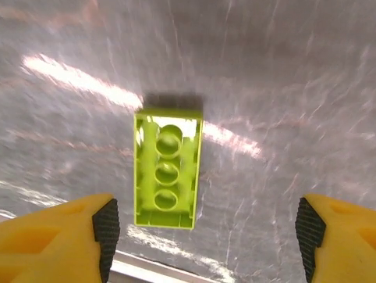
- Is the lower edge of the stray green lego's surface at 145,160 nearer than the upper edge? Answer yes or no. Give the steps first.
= Normal (right, down, forward): [-0.03, 0.49, -0.87]
Result: no
